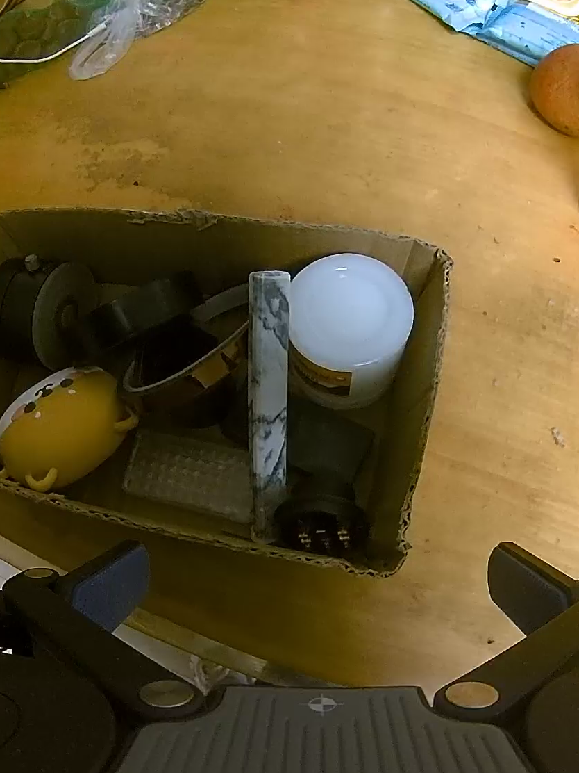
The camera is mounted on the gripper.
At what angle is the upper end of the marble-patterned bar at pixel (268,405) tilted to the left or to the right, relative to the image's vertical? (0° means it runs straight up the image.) 1° left.
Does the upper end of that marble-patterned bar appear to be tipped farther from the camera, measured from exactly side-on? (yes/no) No.
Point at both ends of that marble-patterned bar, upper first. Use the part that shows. (267,271) and (271,539)
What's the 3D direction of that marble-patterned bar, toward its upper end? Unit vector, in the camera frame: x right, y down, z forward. x=0.00, y=-0.96, z=-0.30
